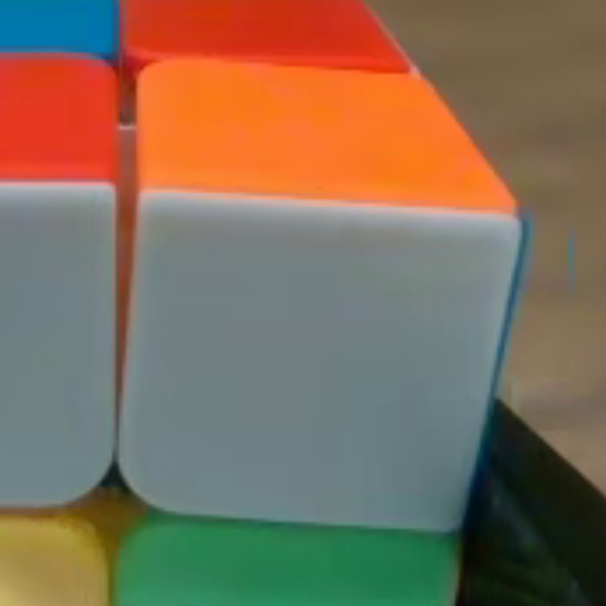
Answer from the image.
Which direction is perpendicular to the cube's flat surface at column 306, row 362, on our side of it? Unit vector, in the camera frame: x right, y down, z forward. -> (0.16, 0.48, -0.86)
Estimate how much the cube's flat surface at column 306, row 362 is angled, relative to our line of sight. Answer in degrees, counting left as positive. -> -11
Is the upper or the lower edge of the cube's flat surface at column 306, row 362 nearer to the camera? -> The upper edge
